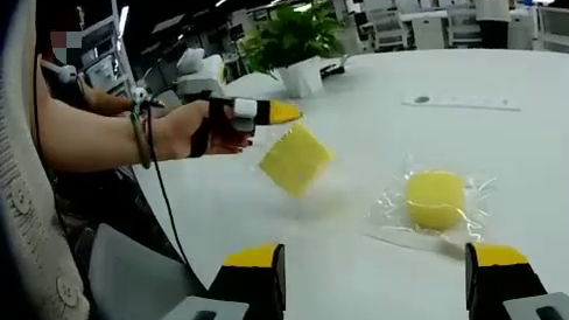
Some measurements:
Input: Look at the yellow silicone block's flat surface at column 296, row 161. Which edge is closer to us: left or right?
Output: right
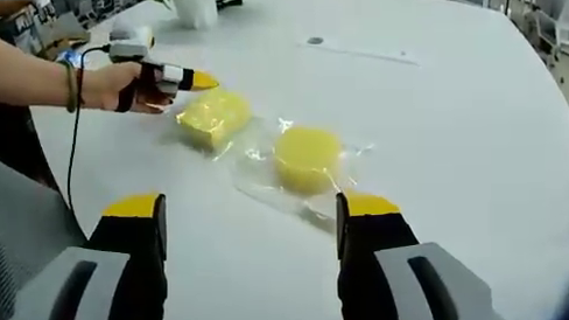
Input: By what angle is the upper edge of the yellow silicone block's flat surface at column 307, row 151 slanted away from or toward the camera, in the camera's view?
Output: away by 37 degrees
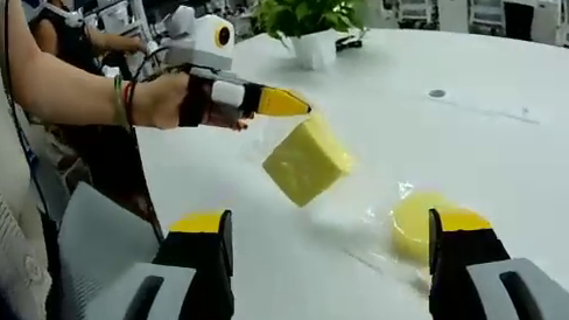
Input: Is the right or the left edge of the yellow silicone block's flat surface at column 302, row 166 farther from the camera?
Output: left
